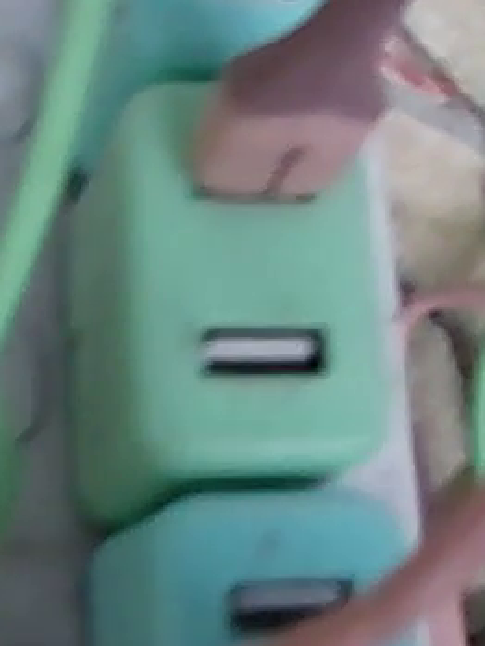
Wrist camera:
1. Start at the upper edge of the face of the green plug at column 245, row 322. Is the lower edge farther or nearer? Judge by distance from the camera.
Nearer.
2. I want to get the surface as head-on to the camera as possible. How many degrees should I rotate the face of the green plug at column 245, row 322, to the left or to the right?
Turn it 11 degrees left.
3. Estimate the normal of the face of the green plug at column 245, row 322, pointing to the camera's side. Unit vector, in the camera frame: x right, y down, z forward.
(0.18, -0.28, -0.94)
